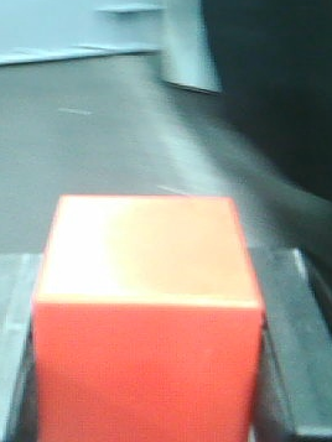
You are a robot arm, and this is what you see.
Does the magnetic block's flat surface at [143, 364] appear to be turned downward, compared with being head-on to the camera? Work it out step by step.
Normal (right, down, forward): [0.03, 0.46, -0.89]
Result: yes

